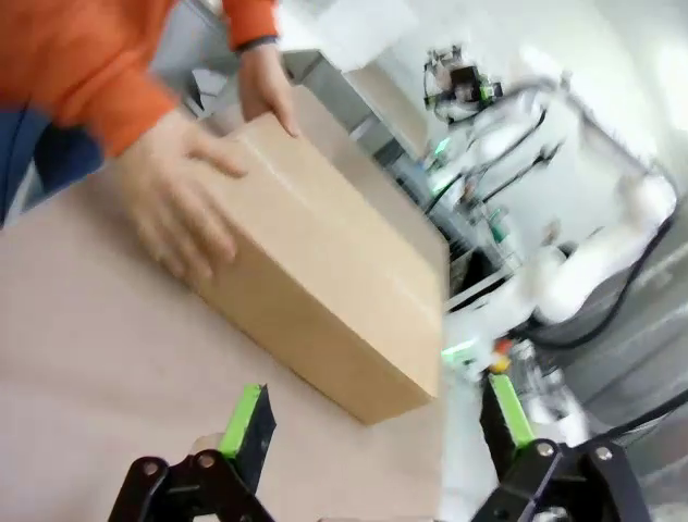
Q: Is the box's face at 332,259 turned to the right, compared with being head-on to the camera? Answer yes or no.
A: yes
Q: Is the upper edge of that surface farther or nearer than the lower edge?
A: farther
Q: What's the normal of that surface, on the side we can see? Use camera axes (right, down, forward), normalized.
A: (0.69, -0.51, -0.51)
